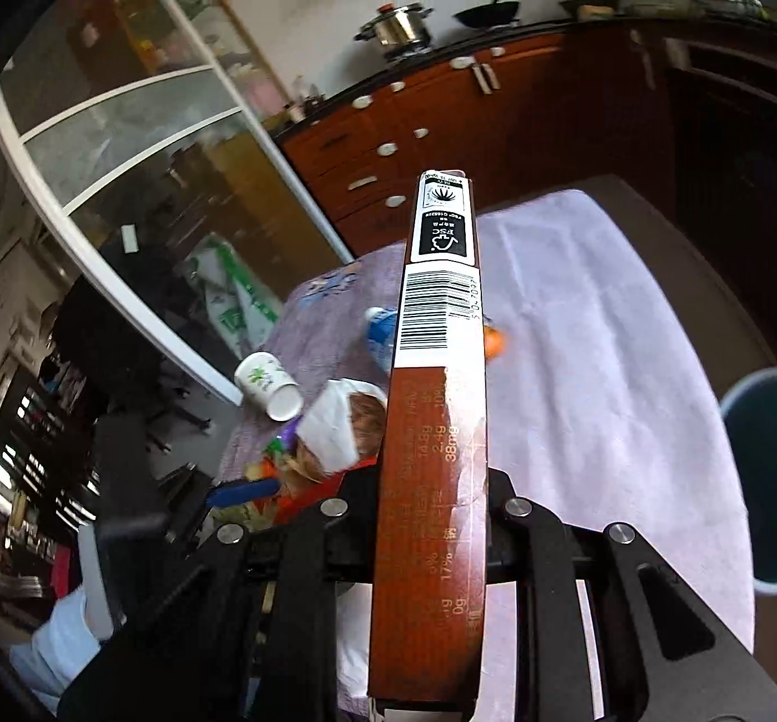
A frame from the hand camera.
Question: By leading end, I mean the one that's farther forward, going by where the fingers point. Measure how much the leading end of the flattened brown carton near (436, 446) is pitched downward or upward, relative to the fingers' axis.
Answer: 44° upward

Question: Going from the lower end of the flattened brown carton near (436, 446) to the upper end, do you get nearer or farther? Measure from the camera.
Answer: Farther

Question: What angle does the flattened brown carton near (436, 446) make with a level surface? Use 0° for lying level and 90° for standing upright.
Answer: 7°

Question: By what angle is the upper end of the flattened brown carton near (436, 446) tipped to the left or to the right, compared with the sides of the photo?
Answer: 2° to the right

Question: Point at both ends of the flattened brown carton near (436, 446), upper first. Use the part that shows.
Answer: (442, 169) and (424, 714)

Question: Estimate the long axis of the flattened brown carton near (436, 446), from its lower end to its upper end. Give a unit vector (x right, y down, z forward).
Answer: [0.10, -0.86, 0.51]

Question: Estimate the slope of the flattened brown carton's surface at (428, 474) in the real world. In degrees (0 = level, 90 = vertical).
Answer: 25°

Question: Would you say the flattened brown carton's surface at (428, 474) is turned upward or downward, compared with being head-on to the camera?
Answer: Upward

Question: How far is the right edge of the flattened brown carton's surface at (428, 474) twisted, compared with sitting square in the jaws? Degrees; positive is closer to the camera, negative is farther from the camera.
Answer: 0

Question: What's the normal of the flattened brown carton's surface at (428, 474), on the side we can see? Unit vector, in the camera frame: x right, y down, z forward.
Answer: [-0.09, -0.52, -0.85]

